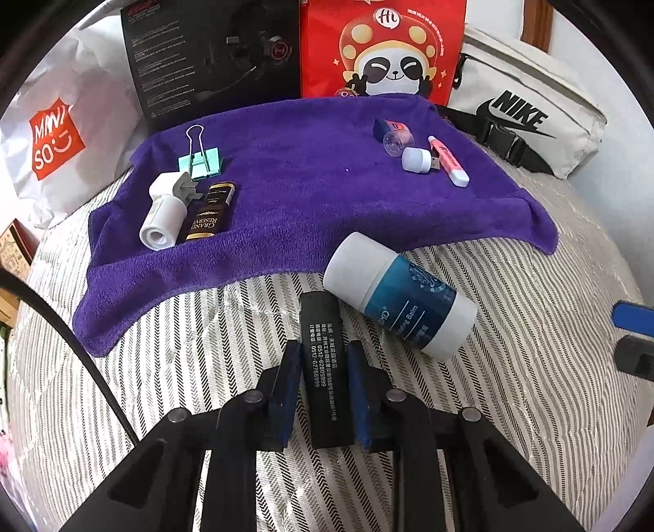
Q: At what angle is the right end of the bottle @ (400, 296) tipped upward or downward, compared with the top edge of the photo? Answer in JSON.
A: {"direction": "down", "degrees": 35}
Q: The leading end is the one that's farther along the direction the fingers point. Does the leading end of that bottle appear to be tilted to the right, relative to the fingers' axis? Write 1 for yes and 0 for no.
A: 0
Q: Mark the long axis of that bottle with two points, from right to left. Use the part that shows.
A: (463, 342) and (334, 252)
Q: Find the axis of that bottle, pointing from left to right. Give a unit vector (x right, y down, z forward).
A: x=0.78, y=0.53, z=-0.32
